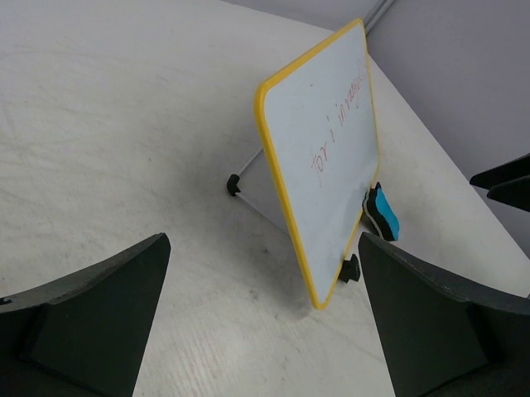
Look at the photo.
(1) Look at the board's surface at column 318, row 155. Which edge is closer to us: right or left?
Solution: left
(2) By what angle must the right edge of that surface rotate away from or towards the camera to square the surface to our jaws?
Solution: turn it 60 degrees towards the camera
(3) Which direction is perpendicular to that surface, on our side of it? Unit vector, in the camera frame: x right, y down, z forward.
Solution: x=0.86, y=0.01, z=-0.51
